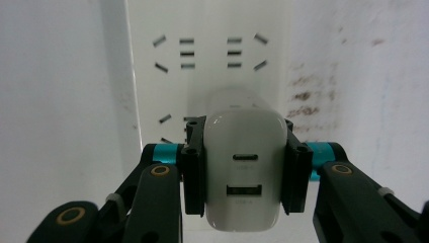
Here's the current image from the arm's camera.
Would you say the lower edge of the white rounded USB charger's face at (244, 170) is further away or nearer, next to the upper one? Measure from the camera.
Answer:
Further away
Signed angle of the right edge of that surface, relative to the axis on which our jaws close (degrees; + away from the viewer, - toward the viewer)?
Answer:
0
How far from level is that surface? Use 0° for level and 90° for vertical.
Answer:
3 degrees
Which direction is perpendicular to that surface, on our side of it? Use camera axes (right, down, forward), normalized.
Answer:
[0.01, 0.28, -0.96]
